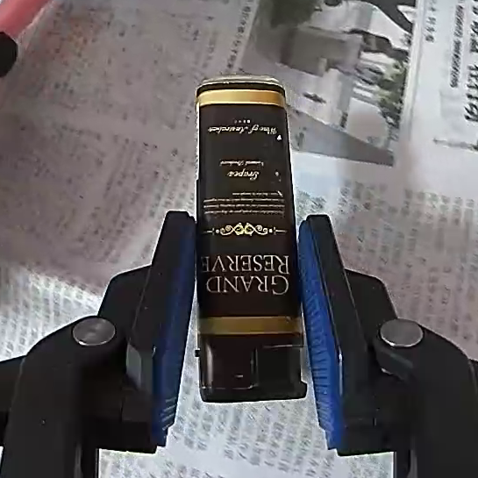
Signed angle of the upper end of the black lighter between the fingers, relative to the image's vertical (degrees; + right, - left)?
-3
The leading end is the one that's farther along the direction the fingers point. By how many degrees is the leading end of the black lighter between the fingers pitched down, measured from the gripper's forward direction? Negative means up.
-47
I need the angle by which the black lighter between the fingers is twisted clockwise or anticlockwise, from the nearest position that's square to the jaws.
5° anticlockwise.
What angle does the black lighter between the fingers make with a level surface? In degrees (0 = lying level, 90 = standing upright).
1°.
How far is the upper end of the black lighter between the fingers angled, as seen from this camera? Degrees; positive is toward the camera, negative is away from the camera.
-13
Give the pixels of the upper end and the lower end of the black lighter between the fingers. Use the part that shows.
column 233, row 77 and column 252, row 401
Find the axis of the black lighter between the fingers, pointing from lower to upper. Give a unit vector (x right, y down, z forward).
x=-0.05, y=-0.98, z=0.21
